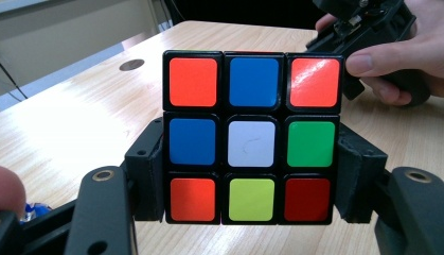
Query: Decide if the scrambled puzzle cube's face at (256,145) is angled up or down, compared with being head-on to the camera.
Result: down
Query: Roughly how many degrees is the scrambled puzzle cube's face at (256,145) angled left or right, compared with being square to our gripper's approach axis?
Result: left by 1 deg
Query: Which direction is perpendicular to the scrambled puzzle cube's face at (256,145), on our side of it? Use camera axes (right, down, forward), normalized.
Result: [0.00, 0.08, -1.00]
